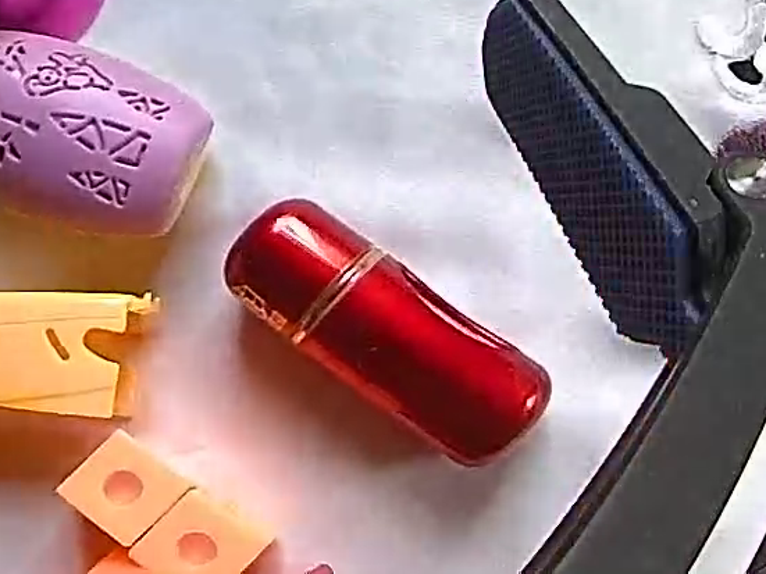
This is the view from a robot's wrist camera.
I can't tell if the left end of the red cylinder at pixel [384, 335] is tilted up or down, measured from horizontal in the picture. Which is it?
up

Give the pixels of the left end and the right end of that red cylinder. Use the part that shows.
[249, 223] and [523, 438]

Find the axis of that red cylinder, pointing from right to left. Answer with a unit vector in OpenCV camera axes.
(-0.76, -0.65, 0.03)

